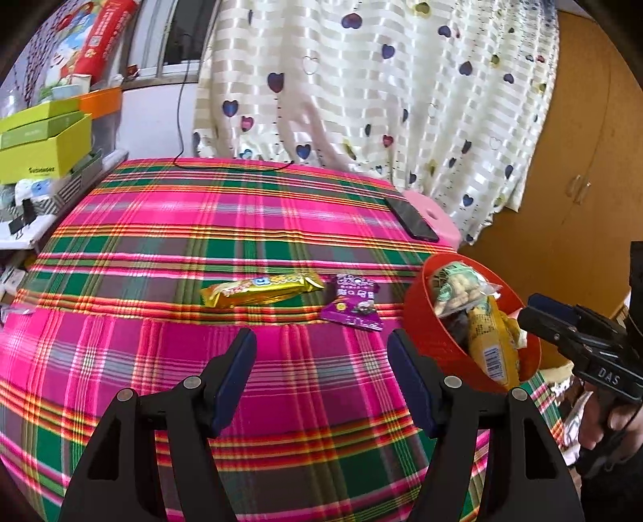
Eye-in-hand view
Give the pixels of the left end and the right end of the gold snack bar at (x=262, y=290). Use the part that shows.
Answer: (x=201, y=300) and (x=323, y=279)
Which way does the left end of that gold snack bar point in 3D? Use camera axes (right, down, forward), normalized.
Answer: (-0.87, 0.12, -0.48)
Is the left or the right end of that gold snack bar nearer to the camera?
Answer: The left end
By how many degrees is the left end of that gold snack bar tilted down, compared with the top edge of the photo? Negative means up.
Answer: 10
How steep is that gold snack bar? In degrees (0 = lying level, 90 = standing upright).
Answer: 0°
